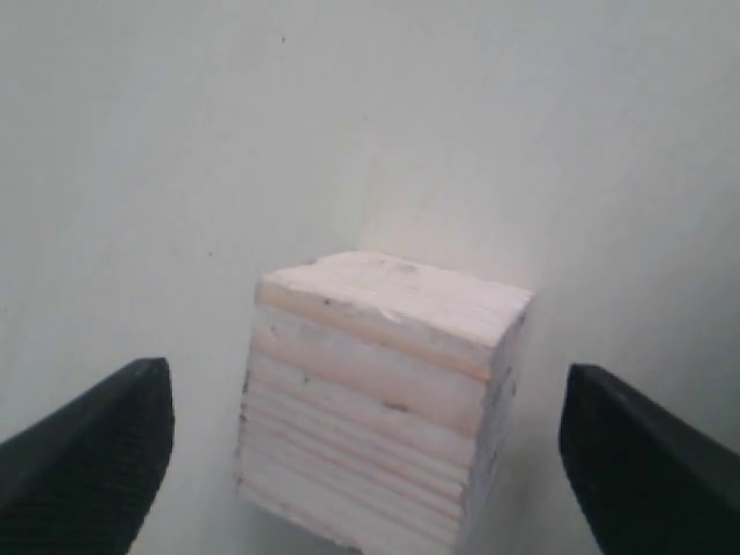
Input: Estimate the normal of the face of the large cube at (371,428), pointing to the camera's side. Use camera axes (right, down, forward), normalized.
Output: [-0.40, 0.13, -0.91]
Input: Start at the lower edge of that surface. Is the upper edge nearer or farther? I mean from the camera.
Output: nearer
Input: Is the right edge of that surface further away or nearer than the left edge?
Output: nearer
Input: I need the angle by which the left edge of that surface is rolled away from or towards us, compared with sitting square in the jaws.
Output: away by 24°
